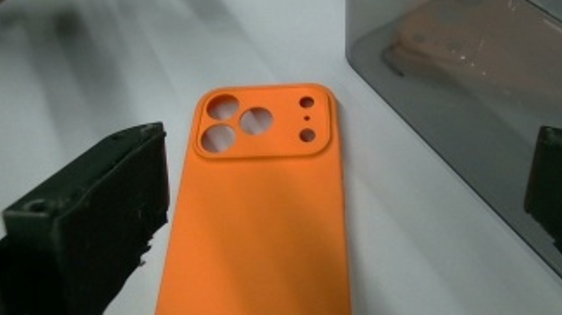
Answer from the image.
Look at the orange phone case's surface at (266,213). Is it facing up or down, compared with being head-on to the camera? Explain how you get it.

Normal (right, down, forward): x=-0.13, y=-0.45, z=-0.88
Result: Up.

